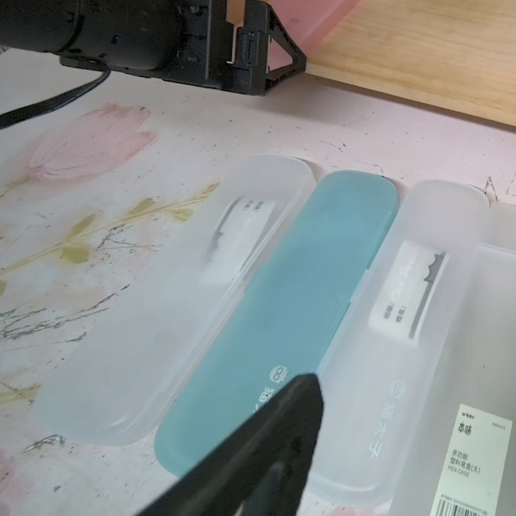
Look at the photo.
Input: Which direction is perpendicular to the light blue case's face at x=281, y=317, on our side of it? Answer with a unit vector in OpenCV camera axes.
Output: x=-0.43, y=-0.52, z=-0.74
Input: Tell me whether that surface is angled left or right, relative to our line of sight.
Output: Left
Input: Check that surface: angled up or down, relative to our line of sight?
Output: Up
